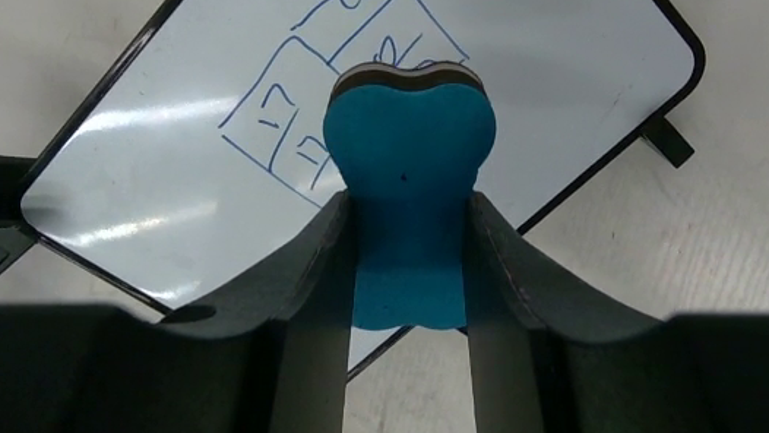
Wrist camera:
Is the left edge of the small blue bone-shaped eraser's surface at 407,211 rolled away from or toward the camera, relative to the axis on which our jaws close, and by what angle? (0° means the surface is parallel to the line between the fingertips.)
2° toward
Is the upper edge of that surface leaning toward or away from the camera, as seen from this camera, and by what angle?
36° toward
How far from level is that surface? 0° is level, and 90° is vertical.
38°
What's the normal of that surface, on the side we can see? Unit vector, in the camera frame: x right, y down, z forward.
(-0.02, 0.60, -0.80)
